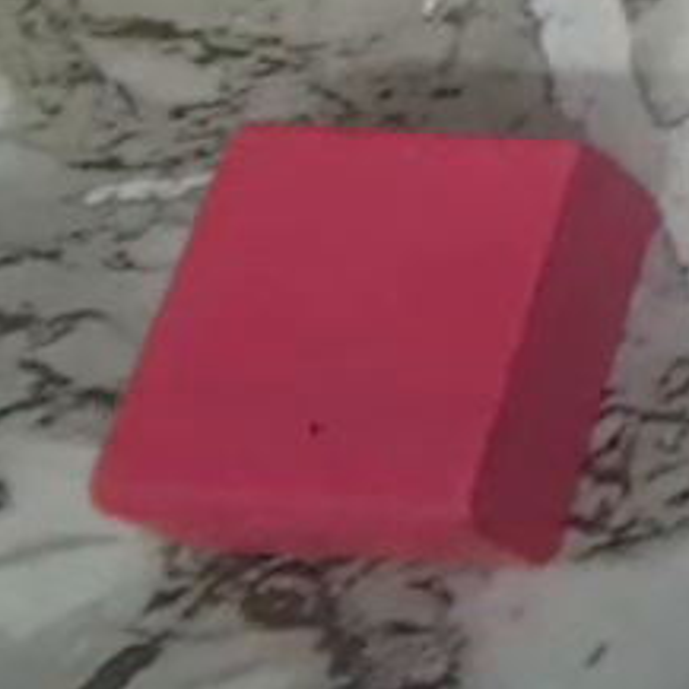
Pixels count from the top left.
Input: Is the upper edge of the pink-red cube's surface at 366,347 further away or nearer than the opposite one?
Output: further away
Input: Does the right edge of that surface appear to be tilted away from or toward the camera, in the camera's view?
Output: toward the camera
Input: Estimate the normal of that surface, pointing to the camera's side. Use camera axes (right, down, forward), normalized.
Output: x=-0.48, y=-0.30, z=-0.82
